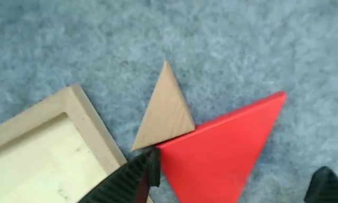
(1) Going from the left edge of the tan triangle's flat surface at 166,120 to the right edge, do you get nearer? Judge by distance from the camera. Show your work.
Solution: Normal (right, down, forward): (-0.25, 0.22, -0.94)
Result: yep
